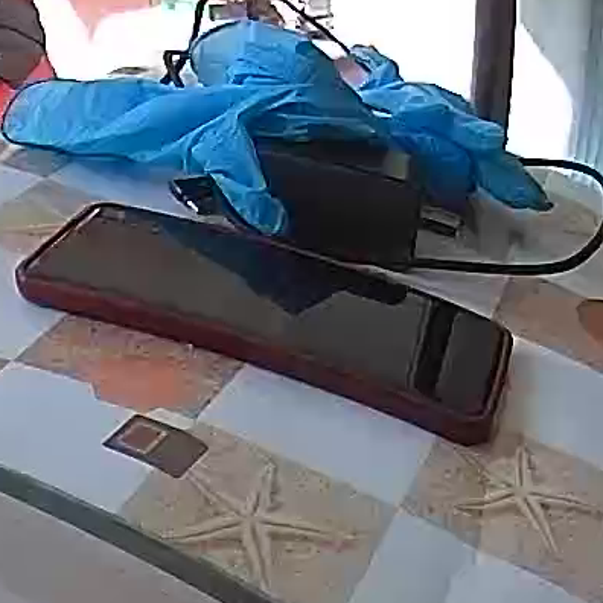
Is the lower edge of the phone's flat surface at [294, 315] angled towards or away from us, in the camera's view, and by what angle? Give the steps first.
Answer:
Normal (right, down, forward): x=0.15, y=-0.86, z=-0.48
Result: 60 degrees towards
